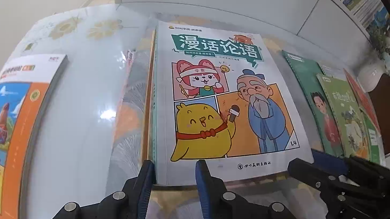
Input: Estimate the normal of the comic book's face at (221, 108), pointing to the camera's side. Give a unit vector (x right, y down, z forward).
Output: x=0.18, y=-0.49, z=-0.85
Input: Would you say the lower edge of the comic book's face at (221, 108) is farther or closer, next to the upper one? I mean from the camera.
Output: Closer
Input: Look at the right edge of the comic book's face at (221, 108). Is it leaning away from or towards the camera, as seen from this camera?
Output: Away
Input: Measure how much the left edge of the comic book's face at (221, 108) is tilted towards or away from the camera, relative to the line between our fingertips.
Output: 3 degrees towards
